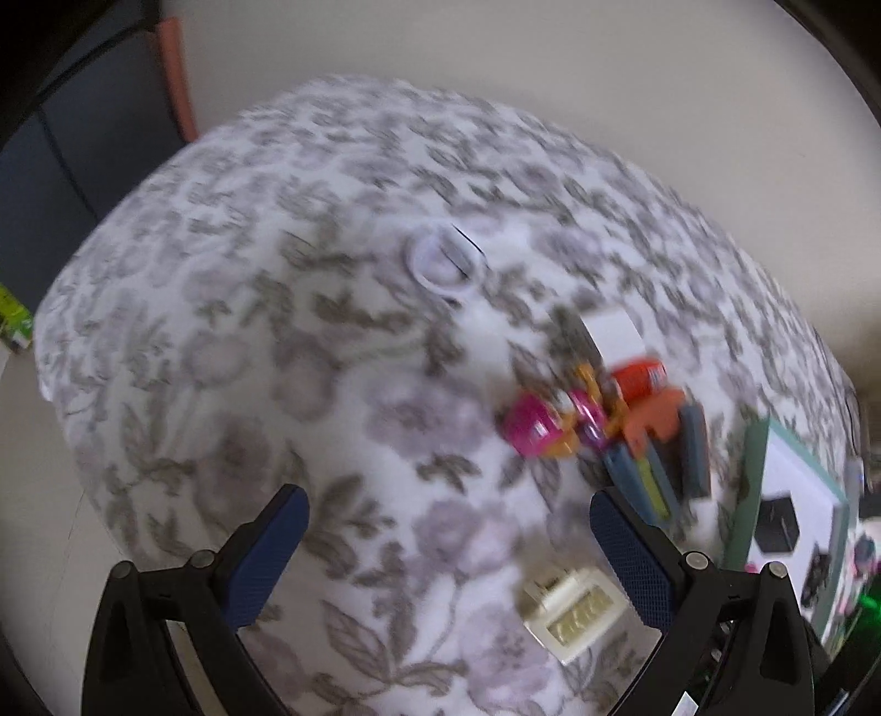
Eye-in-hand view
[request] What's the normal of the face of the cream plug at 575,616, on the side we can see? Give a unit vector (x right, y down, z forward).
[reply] x=-0.07, y=-0.67, z=-0.74
